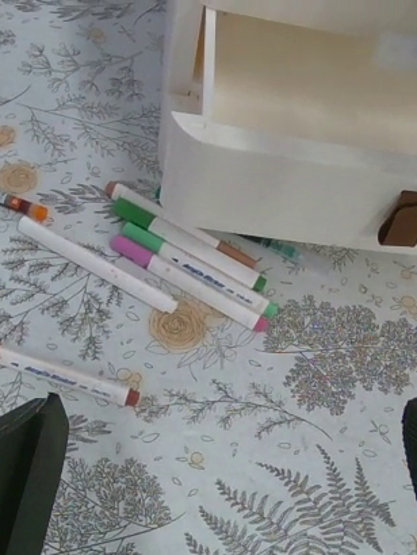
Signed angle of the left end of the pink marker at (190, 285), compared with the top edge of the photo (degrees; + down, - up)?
-30

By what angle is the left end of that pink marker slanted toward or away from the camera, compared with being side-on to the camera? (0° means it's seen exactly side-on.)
8° away from the camera.

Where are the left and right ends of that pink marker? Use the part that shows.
(112, 240) and (266, 329)

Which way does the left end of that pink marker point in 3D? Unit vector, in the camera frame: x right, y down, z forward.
[-0.86, -0.50, 0.12]

